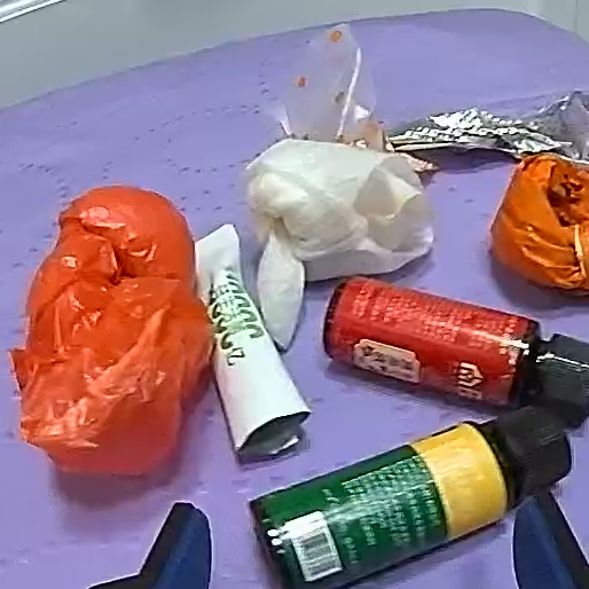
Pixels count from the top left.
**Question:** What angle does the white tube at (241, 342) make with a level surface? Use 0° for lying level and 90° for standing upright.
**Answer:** 1°

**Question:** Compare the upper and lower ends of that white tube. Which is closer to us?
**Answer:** lower

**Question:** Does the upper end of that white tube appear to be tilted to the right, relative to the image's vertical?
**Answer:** no

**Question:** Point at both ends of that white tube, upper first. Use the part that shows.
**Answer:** (208, 229) and (276, 455)

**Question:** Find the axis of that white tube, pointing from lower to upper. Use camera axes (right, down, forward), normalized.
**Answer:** x=-0.25, y=-0.57, z=0.78

